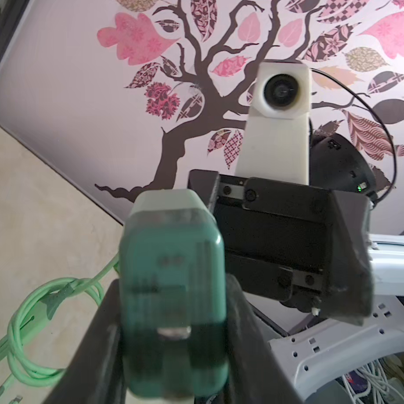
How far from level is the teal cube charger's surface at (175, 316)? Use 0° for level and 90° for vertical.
74°

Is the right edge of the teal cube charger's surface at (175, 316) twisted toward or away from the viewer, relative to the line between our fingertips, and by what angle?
1° toward

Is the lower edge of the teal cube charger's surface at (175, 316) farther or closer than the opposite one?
farther

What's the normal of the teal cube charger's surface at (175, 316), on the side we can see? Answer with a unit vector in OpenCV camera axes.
x=0.10, y=0.23, z=-0.97

